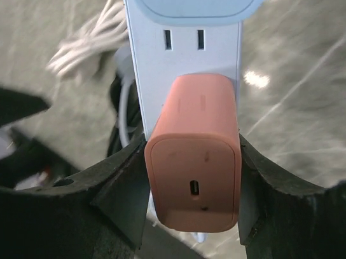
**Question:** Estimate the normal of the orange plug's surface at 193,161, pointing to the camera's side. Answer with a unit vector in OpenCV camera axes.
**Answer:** (-0.18, 0.57, -0.80)

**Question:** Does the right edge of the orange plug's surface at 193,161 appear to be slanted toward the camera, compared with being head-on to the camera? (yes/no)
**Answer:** yes

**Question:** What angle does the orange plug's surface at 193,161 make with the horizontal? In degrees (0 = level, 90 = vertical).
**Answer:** 26 deg

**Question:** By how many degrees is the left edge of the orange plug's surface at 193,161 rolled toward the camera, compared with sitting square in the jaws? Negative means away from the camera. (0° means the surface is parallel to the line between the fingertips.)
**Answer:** -4

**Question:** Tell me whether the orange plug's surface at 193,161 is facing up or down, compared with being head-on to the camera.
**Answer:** down

